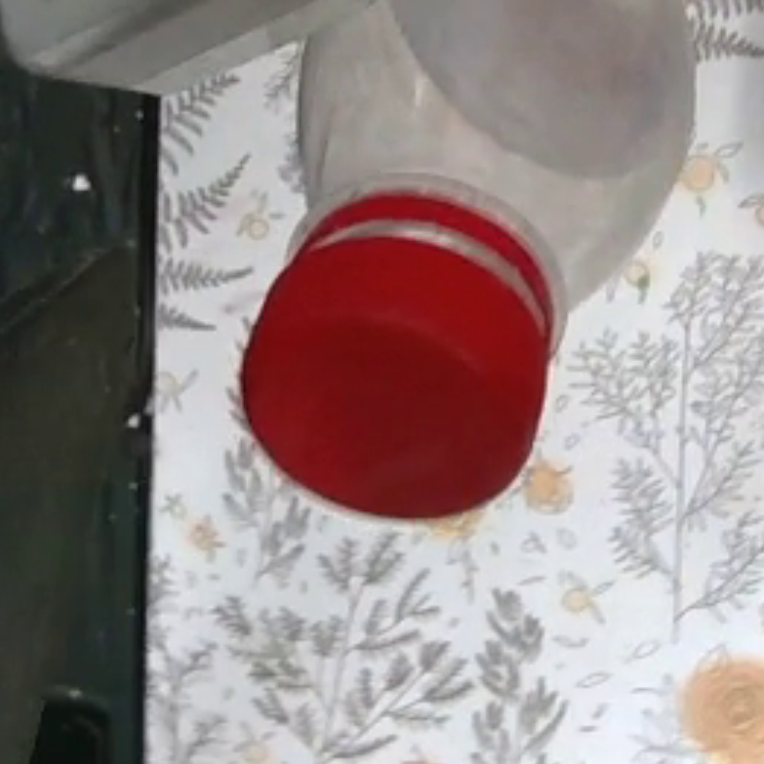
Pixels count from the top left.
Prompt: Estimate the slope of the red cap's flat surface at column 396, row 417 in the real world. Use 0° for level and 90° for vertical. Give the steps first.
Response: Normal (right, down, forward): x=-0.20, y=0.52, z=-0.83
Up: x=-0.15, y=0.37, z=-0.92
Result: 11 degrees.

